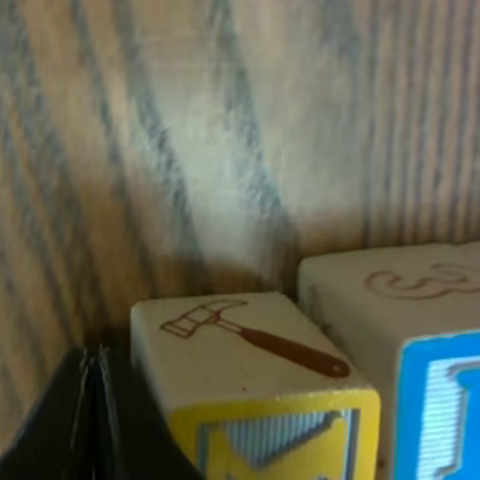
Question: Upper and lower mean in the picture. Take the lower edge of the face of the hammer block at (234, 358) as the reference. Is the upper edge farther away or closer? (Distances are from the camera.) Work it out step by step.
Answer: Normal (right, down, forward): [0.04, -0.93, -0.38]
Result: Farther away.

